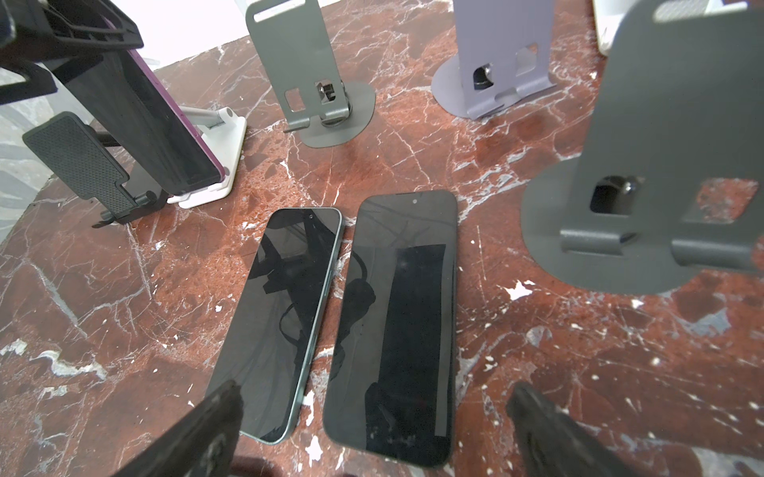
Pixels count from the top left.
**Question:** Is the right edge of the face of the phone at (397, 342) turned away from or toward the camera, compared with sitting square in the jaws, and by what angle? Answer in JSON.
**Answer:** {"direction": "toward", "degrees": 21}

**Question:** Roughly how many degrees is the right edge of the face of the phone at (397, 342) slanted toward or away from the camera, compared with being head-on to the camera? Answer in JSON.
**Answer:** {"direction": "toward", "degrees": 15}

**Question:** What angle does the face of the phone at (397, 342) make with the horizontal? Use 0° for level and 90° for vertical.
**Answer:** 2 degrees.

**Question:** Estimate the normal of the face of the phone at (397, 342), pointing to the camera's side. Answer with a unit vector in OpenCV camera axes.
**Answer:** [-0.31, -0.43, -0.84]

